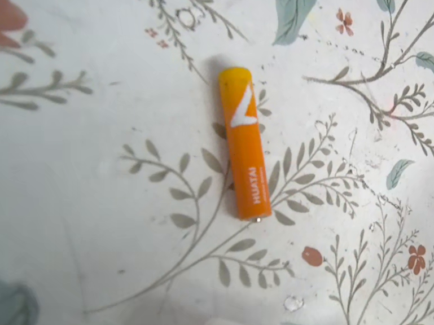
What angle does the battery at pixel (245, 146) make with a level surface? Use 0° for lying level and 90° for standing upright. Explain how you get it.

Ends: upper (234, 67); lower (255, 219)
Axis, lower to upper (right, down, forward): x=-0.13, y=-0.99, z=0.06
Up: x=0.41, y=-0.20, z=-0.89
Result: 6°.

